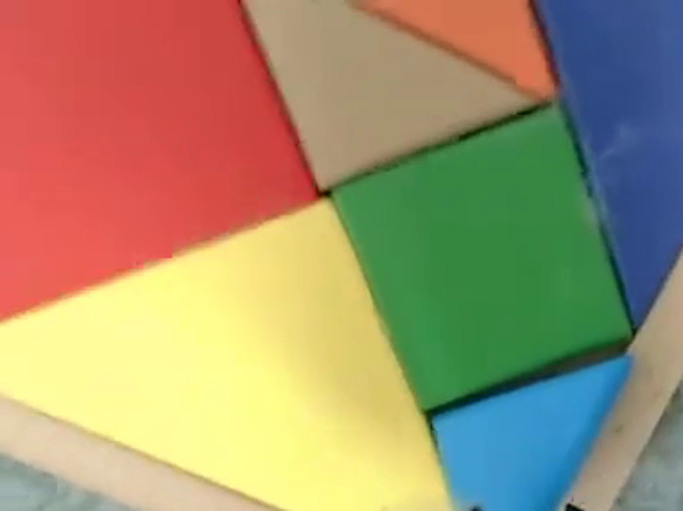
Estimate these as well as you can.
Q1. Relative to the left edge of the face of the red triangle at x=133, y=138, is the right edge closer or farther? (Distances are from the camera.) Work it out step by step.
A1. Normal (right, down, forward): (-0.24, 0.18, -0.96)
Result: Closer.

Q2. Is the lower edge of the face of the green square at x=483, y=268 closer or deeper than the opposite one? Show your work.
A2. Normal (right, down, forward): (-0.23, 0.13, -0.96)
Result: Deeper.

